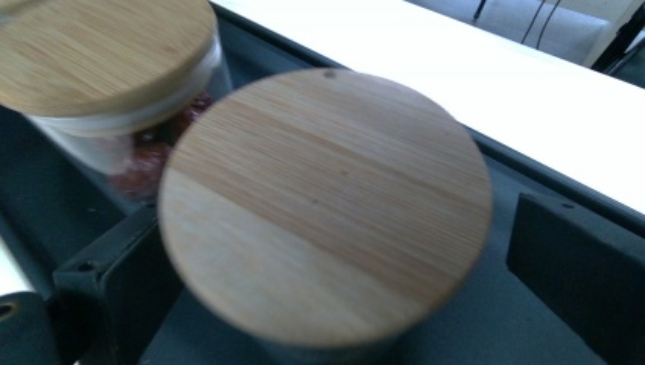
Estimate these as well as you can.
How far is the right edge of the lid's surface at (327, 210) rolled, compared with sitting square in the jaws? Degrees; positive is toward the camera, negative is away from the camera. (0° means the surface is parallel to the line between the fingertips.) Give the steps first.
Normal (right, down, forward): [-0.01, -0.56, -0.83]
Line between the fingertips: [1.00, 0.01, 0.01]
Result: 1
